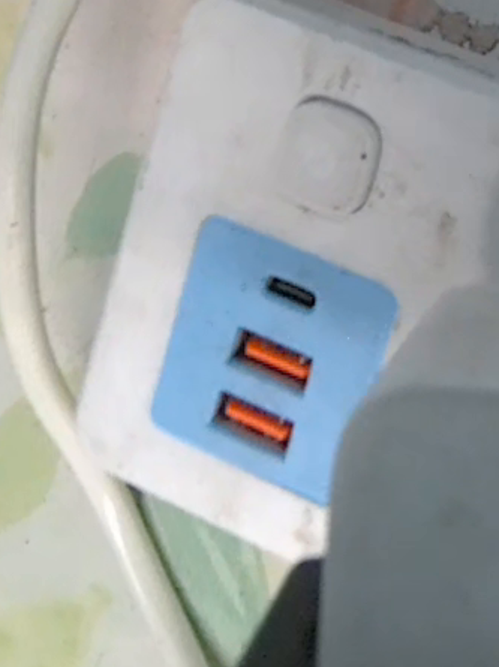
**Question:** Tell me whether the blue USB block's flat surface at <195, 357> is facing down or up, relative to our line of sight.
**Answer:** Down.

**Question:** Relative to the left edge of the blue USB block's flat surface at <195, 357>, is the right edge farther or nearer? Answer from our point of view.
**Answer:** Nearer.

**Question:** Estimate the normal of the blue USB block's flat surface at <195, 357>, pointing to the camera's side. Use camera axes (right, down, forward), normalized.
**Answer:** x=-0.45, y=0.28, z=-0.85

